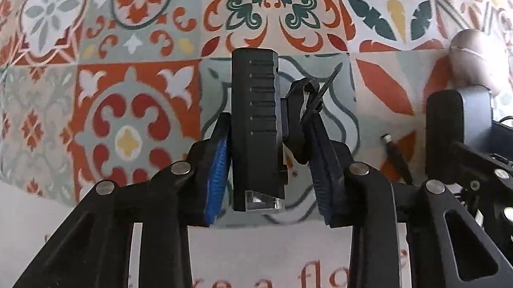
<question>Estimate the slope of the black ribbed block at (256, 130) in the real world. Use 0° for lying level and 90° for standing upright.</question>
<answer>3 deg</answer>
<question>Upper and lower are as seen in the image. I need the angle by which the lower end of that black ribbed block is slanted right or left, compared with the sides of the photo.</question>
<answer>2 deg right</answer>
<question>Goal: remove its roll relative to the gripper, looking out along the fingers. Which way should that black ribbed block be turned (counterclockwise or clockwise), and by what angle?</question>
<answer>Turn it 3 deg clockwise</answer>
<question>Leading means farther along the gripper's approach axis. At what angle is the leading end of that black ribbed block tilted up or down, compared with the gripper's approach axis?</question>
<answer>53 deg up</answer>
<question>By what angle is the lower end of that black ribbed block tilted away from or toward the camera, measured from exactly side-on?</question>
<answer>6 deg toward</answer>
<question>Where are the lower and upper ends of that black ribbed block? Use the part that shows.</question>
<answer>(260, 212) and (254, 47)</answer>
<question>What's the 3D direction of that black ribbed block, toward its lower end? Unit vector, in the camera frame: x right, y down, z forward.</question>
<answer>x=0.04, y=1.00, z=-0.04</answer>
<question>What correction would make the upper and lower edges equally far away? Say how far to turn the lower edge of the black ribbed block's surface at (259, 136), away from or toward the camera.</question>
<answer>Turn it 4 deg away from the camera</answer>
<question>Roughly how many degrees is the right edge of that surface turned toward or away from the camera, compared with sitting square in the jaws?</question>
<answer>7 deg away</answer>
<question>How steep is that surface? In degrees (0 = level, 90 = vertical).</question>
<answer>6 deg</answer>
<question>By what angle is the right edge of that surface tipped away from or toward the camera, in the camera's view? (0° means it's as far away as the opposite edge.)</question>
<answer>6 deg away</answer>
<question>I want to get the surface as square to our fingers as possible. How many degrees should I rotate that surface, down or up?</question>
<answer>Turn it 37 deg down</answer>
